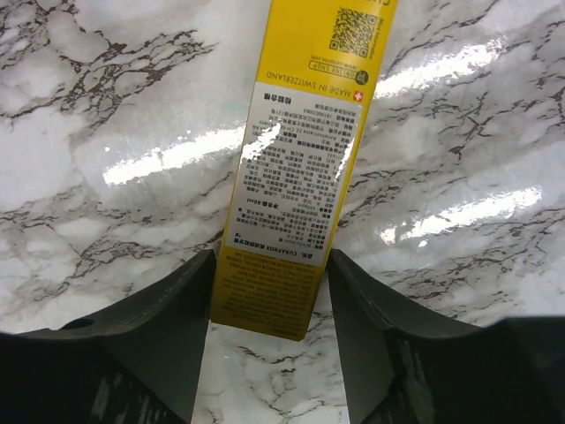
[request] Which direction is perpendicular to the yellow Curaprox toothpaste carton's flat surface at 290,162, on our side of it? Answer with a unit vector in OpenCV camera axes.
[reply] [-0.05, 0.33, -0.94]
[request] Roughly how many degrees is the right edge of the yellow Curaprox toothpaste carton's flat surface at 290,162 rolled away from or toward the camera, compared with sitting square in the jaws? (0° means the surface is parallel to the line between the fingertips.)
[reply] toward the camera by 3°
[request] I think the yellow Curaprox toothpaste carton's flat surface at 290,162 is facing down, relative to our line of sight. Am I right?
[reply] yes
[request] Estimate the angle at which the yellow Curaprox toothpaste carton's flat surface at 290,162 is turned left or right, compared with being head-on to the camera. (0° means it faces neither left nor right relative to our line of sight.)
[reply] left by 2°
